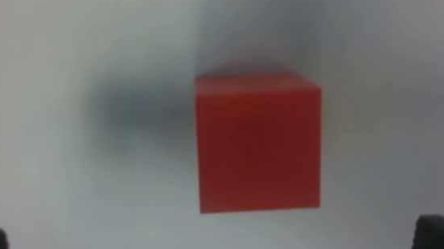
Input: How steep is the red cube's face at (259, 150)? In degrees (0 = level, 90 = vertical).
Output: 2 degrees
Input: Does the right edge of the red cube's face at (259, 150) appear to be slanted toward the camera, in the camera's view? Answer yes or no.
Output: No
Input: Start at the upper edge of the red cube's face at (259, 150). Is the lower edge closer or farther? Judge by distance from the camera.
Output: Farther
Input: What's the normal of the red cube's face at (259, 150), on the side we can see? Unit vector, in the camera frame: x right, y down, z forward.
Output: (0.08, 0.19, -0.98)
